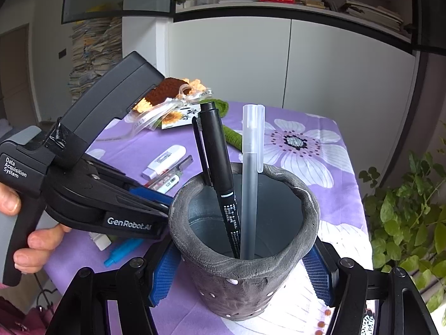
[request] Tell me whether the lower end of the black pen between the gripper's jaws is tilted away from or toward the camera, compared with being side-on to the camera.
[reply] away
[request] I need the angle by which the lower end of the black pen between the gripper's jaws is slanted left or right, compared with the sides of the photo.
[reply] right by 12°
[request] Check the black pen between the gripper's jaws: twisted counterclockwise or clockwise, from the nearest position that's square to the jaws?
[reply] counterclockwise
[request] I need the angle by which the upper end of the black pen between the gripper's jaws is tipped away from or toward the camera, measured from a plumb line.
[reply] away by 21°
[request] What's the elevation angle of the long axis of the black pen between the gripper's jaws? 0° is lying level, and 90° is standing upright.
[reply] 67°
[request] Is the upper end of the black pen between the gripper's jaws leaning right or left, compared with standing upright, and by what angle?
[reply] left by 12°
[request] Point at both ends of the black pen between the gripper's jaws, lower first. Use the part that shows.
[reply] column 240, row 257 and column 206, row 102
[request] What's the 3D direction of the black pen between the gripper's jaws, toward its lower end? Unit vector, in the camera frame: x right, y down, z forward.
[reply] x=0.20, y=0.95, z=0.23
